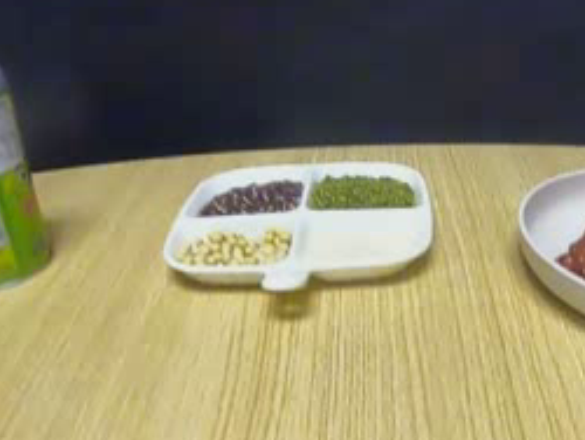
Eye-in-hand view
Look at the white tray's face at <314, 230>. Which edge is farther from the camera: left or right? Left.
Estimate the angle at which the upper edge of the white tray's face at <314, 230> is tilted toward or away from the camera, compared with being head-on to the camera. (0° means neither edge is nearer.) 65 degrees away.
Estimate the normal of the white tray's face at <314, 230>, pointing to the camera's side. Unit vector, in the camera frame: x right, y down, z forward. [-0.10, -0.91, -0.41]
